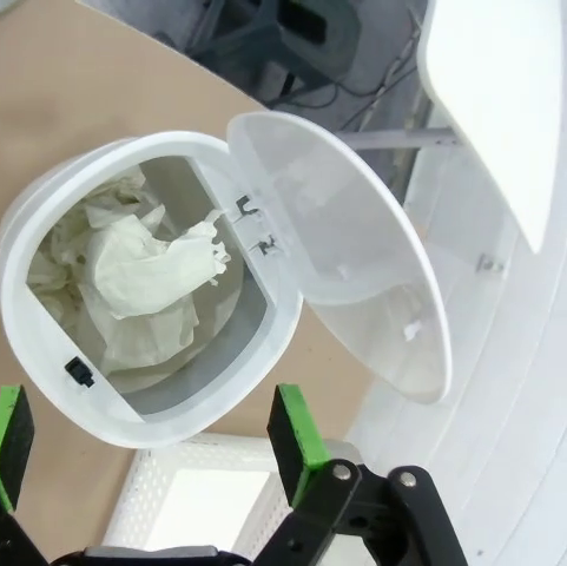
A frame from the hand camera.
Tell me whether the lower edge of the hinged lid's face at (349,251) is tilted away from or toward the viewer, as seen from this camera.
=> Away from the viewer
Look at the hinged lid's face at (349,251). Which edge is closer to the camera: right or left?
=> The right edge
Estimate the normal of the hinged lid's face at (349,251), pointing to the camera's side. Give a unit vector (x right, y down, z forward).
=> [-0.82, 0.52, -0.21]
